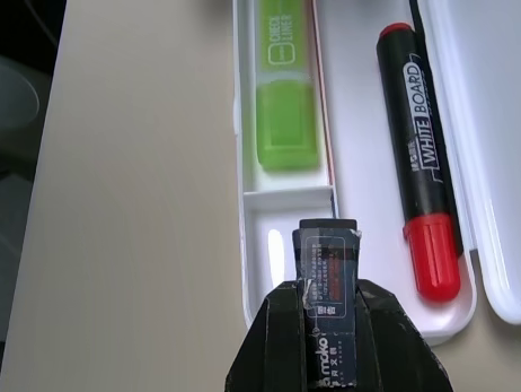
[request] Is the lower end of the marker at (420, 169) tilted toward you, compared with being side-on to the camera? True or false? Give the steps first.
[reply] Ends: lower (443, 302); upper (393, 24)
Axis, upper to lower (right, down, forward): [0.06, 0.91, -0.42]
Result: true
